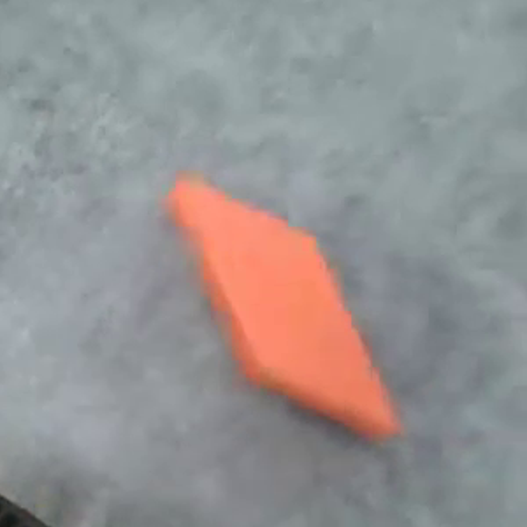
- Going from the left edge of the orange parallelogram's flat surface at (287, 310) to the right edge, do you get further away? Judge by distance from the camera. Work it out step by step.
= Normal (right, down, forward): x=0.45, y=-0.35, z=-0.82
Result: Yes
